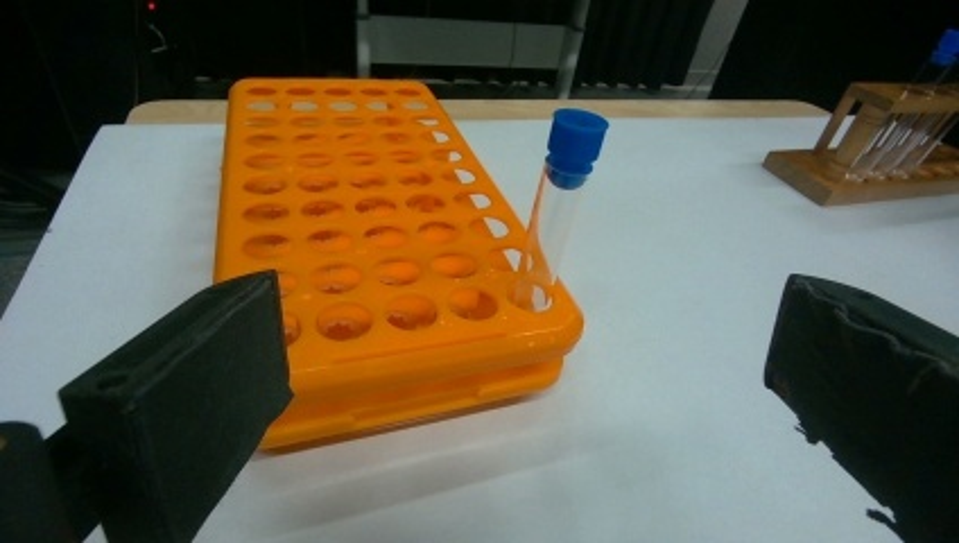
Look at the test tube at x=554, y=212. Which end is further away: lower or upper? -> lower
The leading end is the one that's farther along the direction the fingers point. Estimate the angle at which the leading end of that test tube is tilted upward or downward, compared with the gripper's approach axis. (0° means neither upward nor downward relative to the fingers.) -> down by 63 degrees
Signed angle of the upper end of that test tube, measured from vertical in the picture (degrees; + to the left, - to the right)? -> -15
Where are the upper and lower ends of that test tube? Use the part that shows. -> x=582, y=110 and x=527, y=309
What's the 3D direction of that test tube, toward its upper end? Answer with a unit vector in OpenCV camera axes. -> (0.11, -0.70, -0.71)
